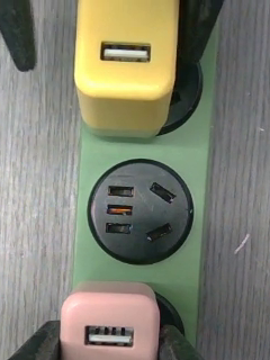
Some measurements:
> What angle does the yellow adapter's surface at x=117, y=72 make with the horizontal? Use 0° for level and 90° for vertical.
4°
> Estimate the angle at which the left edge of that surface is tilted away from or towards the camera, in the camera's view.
3° towards the camera
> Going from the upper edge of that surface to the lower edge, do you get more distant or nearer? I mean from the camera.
nearer
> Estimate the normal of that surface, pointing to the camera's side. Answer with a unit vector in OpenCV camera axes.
(0.09, -0.21, -0.97)
